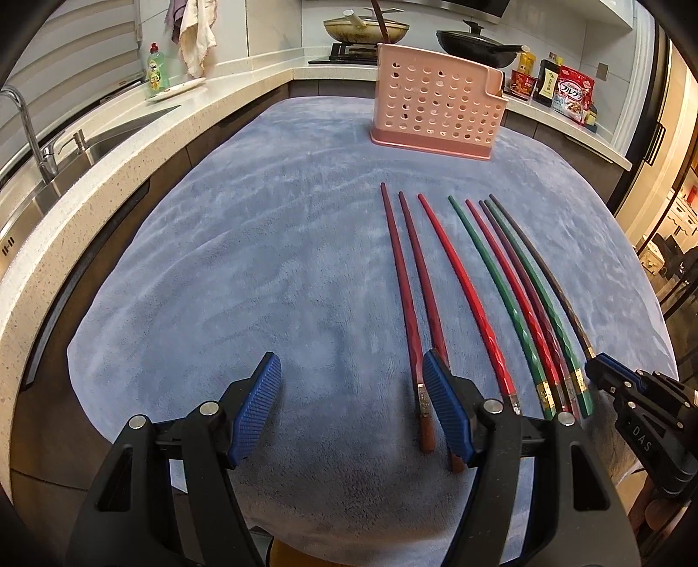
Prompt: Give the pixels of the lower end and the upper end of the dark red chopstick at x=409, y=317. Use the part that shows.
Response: x=427, y=452 and x=382, y=182

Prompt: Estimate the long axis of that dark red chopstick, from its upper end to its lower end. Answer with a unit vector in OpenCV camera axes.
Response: x=0.03, y=0.80, z=-0.60

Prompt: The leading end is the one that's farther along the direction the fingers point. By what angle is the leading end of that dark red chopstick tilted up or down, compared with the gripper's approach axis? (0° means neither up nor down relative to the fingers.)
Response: up by 37°

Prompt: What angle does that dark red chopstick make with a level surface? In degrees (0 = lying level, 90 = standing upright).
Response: 0°

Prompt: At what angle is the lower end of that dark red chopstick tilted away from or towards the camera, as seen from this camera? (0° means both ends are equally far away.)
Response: towards by 38°

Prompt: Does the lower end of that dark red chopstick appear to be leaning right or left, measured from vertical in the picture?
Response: right

